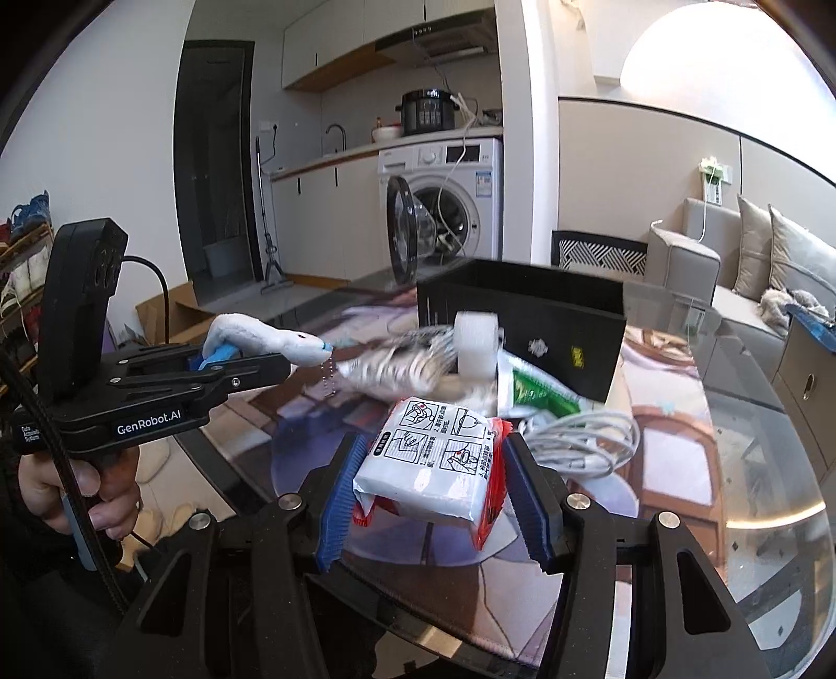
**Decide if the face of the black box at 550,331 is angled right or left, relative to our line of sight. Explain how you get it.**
Normal (right, down, forward): x=-0.55, y=0.38, z=-0.74
Result: Left

